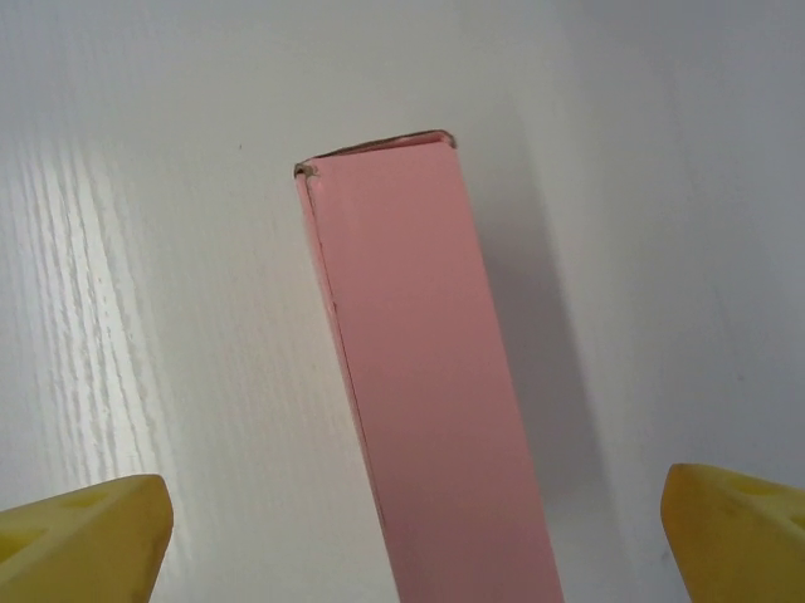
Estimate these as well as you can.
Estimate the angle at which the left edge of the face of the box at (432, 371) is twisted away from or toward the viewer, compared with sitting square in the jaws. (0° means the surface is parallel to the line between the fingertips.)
toward the viewer by 7 degrees
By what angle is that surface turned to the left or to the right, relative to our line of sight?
to the right by 10 degrees
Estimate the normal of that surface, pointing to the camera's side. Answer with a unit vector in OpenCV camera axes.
(0.11, -0.05, -0.99)
